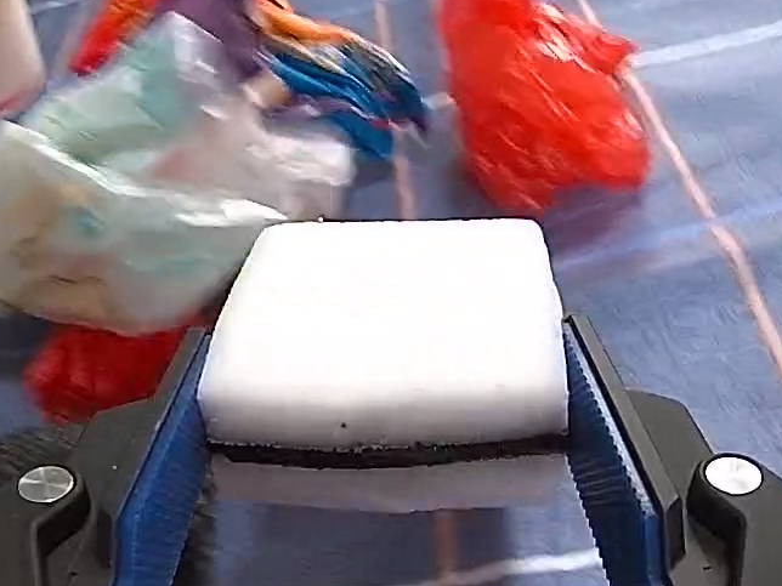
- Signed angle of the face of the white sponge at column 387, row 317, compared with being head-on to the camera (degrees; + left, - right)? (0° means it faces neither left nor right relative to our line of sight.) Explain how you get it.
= Normal (right, down, forward): [-0.06, -0.76, -0.64]
Result: 5
